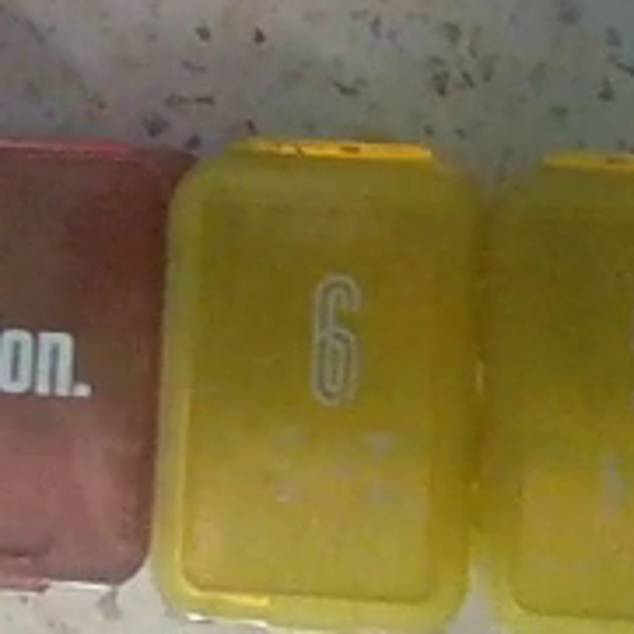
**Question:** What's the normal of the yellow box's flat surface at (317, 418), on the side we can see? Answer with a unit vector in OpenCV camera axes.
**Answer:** [-0.17, 0.16, -0.97]

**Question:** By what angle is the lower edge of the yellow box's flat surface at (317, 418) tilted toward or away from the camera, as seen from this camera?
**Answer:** away by 13°

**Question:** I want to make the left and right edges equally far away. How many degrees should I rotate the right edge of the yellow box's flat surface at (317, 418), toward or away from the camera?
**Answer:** turn it away from the camera by 10°

